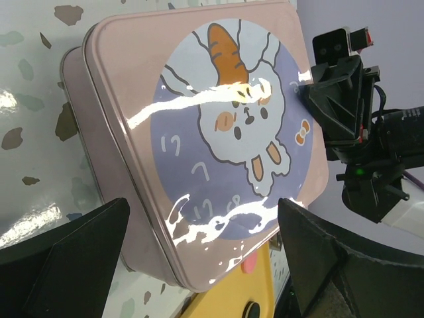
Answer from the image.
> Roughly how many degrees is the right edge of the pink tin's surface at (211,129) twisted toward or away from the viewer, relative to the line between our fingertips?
39° away
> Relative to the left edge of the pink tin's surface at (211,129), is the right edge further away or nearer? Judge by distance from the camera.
further away
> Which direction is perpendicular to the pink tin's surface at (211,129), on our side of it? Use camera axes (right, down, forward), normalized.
[0.63, 0.01, -0.78]
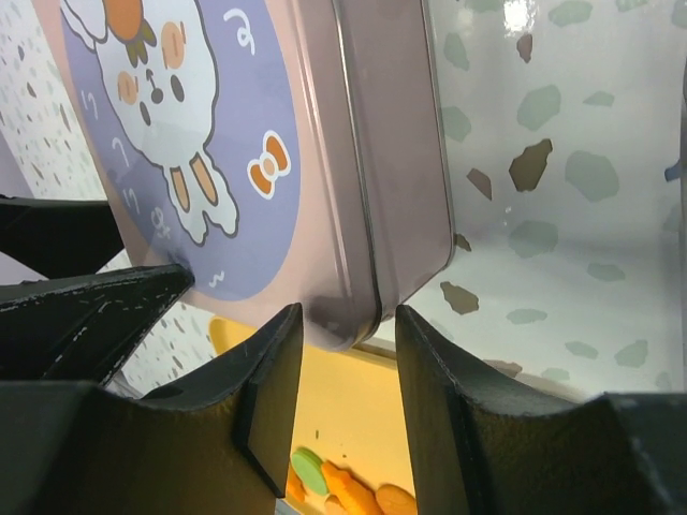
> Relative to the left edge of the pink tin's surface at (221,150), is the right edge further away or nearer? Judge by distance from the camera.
nearer
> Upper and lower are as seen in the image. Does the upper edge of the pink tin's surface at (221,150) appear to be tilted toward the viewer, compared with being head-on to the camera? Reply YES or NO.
YES
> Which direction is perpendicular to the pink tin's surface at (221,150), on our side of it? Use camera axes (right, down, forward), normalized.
[-0.65, 0.35, -0.68]
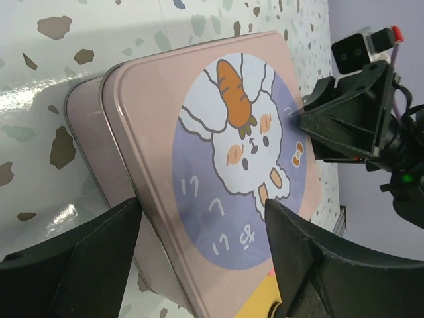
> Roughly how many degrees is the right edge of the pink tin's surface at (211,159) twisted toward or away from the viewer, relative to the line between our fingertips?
47° away
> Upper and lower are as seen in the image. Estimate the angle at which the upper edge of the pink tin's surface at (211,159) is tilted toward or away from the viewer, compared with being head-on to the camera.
1° away
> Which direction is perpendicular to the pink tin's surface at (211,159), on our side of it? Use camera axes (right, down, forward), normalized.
[0.73, -0.01, -0.69]
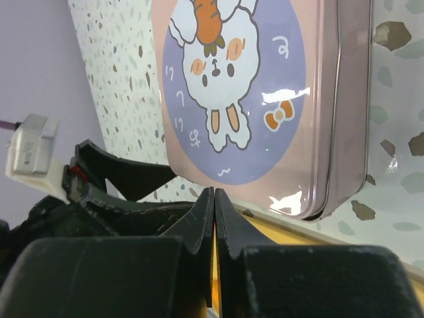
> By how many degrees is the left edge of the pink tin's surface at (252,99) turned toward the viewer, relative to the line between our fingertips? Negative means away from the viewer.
-50
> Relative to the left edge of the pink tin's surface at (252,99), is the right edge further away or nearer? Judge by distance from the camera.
nearer
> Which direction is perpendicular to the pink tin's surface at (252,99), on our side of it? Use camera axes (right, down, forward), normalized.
[-0.78, 0.21, -0.59]
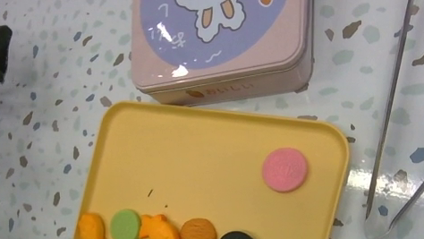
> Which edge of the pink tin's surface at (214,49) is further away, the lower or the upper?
upper
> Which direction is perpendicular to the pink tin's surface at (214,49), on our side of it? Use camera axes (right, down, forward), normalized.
[-0.40, -0.27, -0.87]
